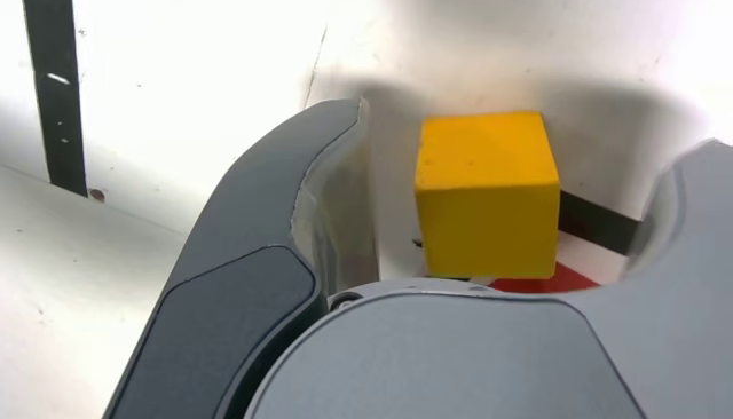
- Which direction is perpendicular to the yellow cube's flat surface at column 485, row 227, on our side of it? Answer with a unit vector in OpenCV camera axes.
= [-0.14, 0.63, -0.76]
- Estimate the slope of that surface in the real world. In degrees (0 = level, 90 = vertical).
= 4°
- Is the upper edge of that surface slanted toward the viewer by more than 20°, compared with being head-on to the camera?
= Yes
